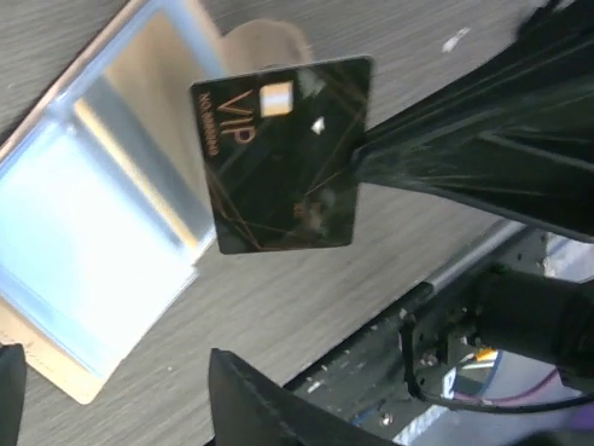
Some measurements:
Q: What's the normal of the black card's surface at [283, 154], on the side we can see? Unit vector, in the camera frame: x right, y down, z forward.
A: (0.05, 0.56, -0.83)
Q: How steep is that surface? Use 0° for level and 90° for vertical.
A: 50 degrees
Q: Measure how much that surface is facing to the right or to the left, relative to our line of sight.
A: to the right by 3 degrees
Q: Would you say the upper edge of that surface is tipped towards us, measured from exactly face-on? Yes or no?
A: yes
